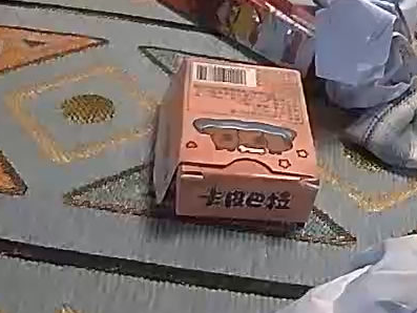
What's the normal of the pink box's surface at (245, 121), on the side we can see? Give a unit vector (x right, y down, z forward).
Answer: x=0.14, y=-0.75, z=-0.64
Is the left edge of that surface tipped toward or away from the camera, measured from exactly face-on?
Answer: toward the camera
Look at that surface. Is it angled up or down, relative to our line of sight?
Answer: up
